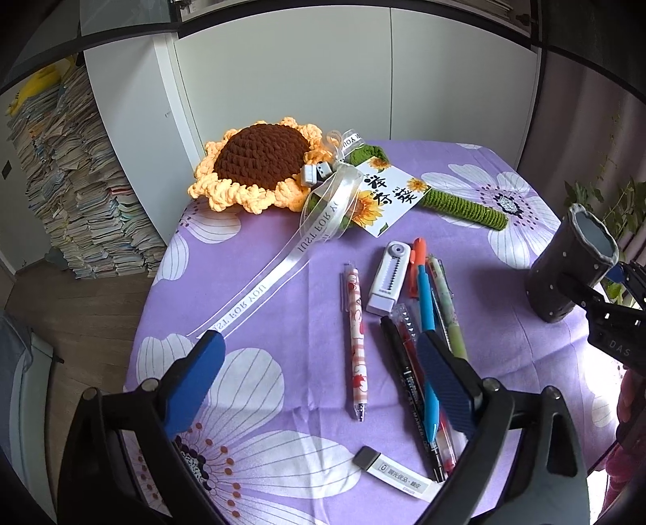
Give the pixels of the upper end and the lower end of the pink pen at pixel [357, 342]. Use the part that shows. [350, 263] and [361, 421]
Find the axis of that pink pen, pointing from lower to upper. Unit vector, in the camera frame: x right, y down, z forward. (0.00, -0.75, 0.66)
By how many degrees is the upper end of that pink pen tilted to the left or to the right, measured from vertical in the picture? 4 deg left
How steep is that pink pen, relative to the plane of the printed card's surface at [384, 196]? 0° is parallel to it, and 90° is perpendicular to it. 9 deg
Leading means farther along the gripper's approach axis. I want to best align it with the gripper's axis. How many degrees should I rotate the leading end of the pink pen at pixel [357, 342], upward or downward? turn it 33 deg down
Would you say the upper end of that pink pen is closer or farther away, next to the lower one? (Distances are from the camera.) farther away
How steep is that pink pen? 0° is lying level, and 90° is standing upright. 2 deg
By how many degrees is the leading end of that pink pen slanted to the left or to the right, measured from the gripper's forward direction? 0 deg
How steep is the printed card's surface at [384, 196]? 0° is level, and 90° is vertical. 8 deg
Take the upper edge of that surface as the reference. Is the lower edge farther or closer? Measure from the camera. closer
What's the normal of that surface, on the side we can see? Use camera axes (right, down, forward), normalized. (-0.04, -0.54, -0.84)
